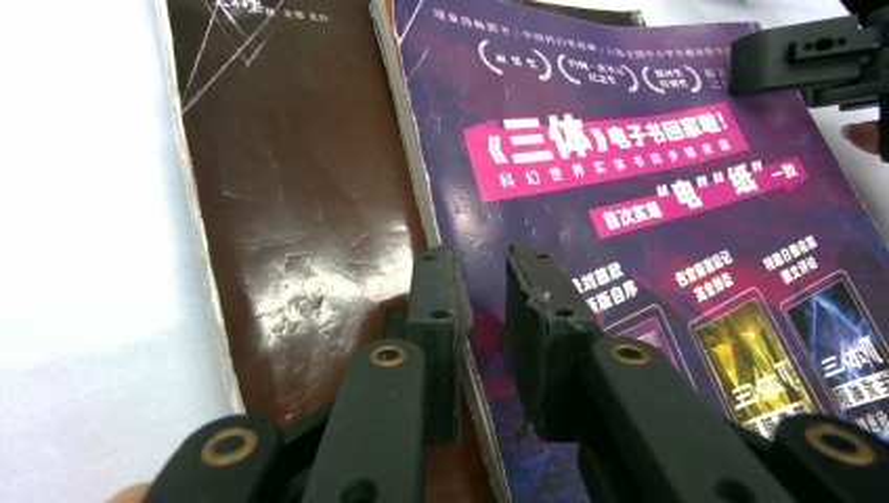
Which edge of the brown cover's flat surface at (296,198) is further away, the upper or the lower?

Upper

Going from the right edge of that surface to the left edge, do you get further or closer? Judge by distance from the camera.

Closer

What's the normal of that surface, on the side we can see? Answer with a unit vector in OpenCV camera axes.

[0.43, -0.40, -0.81]

